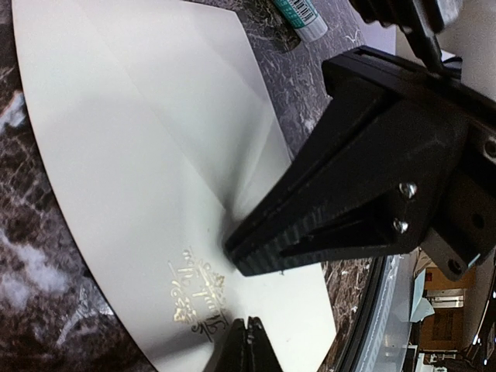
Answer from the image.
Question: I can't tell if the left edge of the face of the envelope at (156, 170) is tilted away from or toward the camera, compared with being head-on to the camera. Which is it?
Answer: toward

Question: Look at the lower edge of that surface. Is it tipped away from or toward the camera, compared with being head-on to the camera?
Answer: toward

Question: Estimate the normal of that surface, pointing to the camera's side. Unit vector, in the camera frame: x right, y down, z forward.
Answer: [0.76, -0.13, -0.64]

